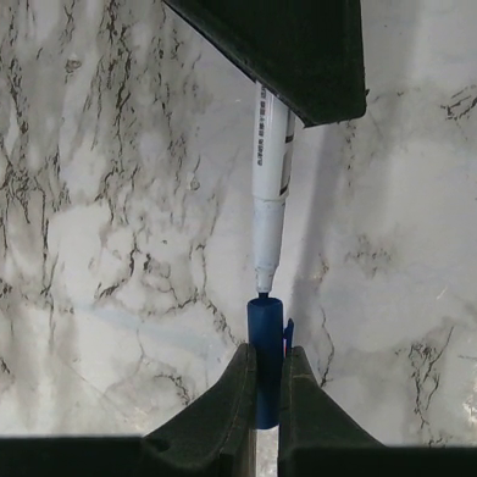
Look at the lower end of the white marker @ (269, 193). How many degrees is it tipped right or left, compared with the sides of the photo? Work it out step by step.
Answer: Ends: lower (265, 294); upper (275, 84)
Result: 3 degrees left.
